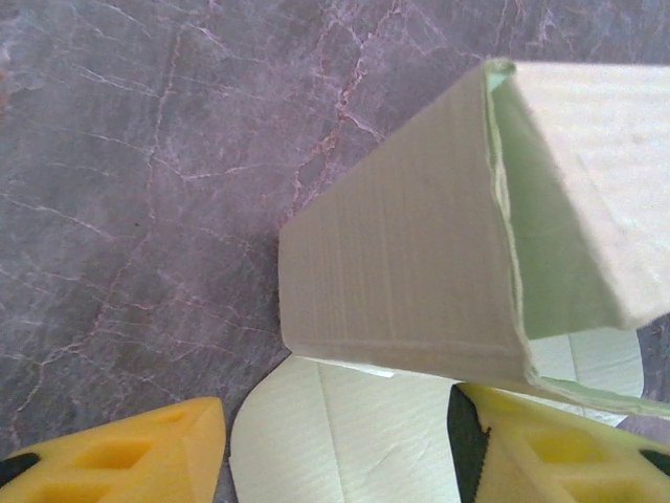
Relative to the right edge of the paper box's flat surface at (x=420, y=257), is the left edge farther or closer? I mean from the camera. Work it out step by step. Normal (right, down, forward): [-0.90, 0.02, -0.43]
Result: farther
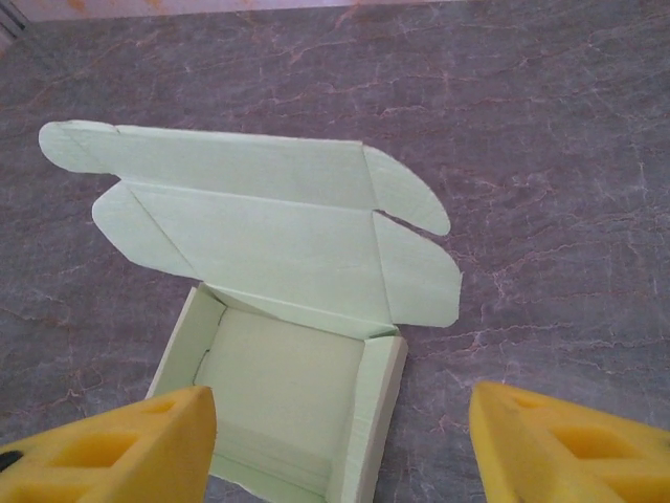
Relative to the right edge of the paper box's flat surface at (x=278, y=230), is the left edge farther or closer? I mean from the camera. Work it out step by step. Normal (right, down, forward): [-0.30, 0.80, -0.53]
Result: farther
